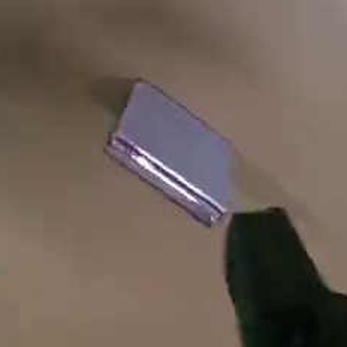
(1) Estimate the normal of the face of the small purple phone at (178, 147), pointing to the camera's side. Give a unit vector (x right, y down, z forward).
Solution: (0.56, -0.70, -0.44)
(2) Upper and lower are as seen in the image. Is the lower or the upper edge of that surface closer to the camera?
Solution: The lower edge.
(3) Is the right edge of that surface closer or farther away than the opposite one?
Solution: Farther away.
